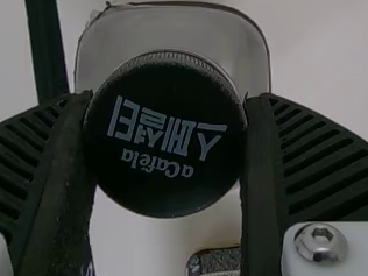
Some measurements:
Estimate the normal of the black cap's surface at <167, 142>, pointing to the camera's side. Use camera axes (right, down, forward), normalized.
[-0.05, 0.29, -0.96]
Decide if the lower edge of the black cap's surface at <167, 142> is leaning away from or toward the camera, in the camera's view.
away
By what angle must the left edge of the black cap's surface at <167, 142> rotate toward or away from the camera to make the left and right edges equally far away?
turn it 5° toward the camera
